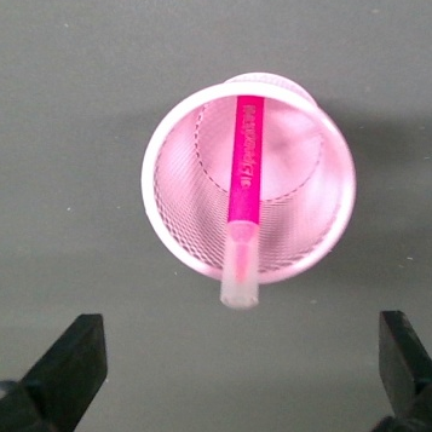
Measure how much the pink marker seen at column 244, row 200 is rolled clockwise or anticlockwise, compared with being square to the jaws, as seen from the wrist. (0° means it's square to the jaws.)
clockwise by 2°
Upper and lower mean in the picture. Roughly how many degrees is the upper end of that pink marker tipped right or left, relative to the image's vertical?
right by 2°
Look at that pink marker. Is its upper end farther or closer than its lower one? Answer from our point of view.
farther
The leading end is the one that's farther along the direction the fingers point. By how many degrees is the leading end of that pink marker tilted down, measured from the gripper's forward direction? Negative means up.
-58
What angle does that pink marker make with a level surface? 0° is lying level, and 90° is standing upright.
42°
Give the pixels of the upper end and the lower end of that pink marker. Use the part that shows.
column 248, row 96 and column 240, row 308
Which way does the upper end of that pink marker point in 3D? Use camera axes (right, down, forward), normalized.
[0.06, -0.93, 0.36]
